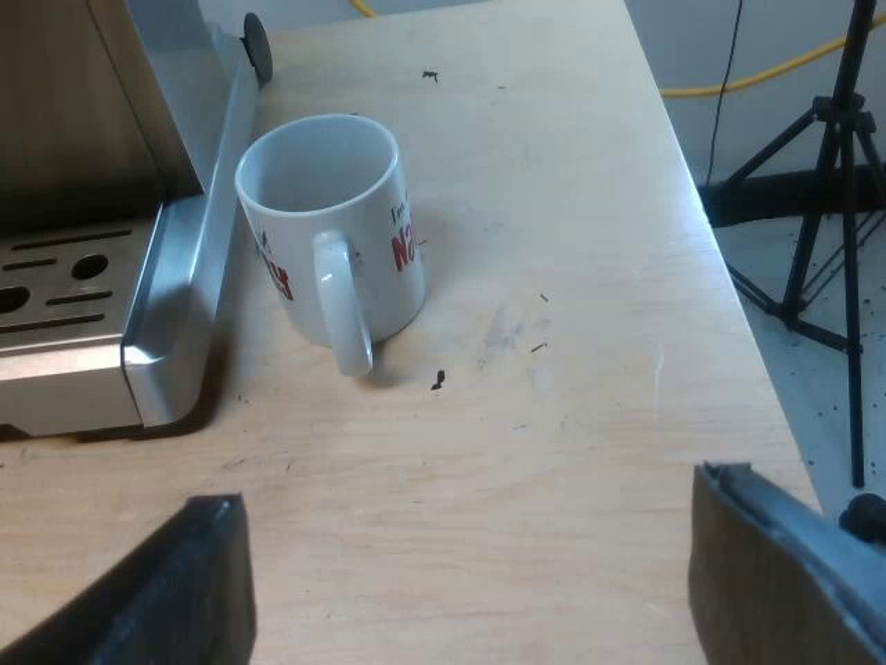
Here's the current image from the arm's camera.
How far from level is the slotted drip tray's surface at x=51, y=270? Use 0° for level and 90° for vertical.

1°

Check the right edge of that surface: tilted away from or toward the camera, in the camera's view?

toward

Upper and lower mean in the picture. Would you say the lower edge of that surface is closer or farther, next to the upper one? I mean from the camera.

closer

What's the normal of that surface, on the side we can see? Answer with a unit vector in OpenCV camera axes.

[-0.14, -0.68, -0.72]

